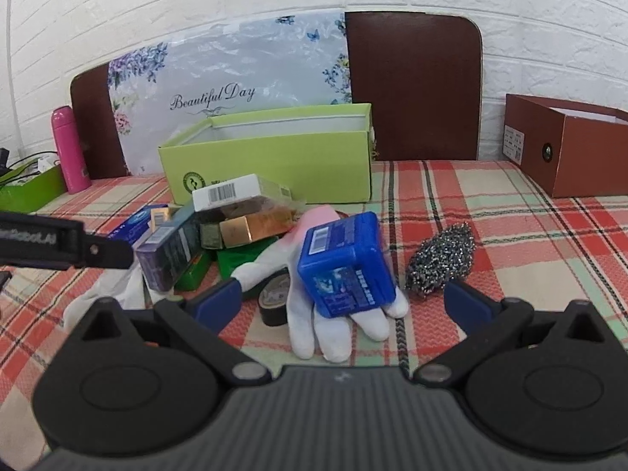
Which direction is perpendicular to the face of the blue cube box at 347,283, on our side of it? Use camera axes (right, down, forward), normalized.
(-0.12, 0.51, -0.85)
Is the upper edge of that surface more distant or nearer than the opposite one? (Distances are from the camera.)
Nearer
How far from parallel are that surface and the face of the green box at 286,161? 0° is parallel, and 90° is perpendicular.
6 deg
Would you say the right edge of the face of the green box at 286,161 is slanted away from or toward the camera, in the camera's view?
Toward
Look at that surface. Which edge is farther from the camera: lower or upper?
Lower
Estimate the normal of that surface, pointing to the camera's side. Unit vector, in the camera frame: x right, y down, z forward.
(-0.17, 0.59, -0.79)
